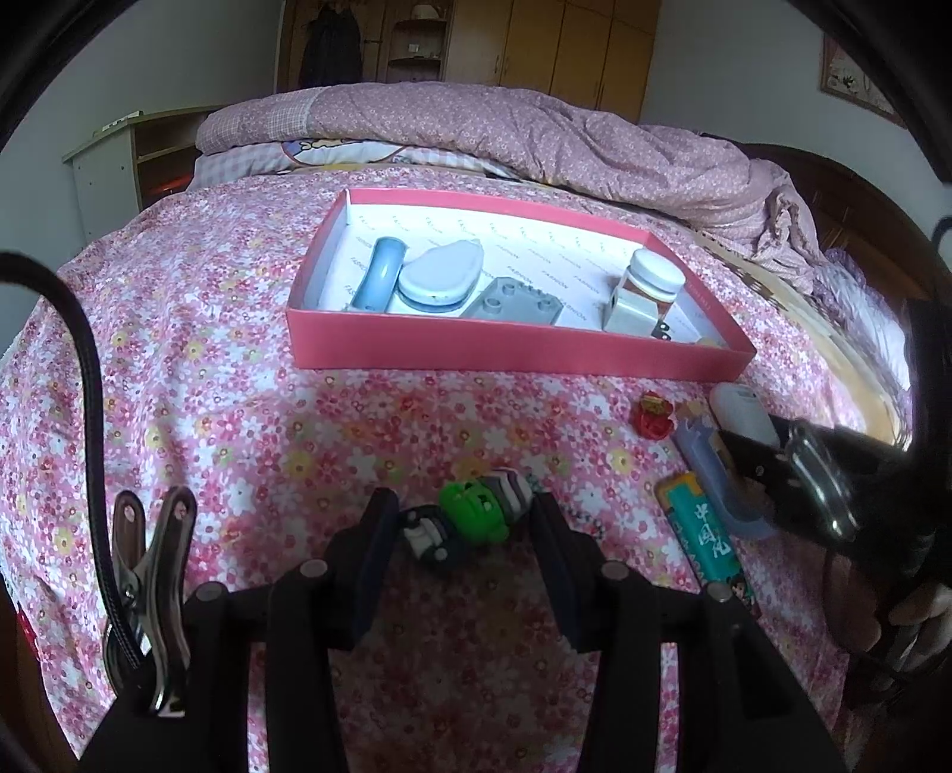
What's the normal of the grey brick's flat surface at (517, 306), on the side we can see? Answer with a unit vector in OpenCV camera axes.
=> (0.16, -0.59, -0.79)
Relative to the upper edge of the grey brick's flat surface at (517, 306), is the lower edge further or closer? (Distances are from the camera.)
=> closer
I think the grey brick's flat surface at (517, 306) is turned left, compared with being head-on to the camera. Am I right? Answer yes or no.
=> no
